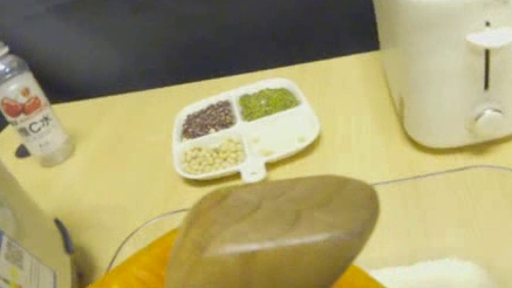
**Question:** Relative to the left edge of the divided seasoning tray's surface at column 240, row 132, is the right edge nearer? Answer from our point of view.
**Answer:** yes

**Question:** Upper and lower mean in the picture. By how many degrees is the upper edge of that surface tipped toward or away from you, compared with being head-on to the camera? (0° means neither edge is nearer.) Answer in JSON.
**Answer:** {"direction": "away", "degrees": 51}

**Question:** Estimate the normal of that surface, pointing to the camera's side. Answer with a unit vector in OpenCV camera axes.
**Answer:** (-0.19, -0.74, -0.65)

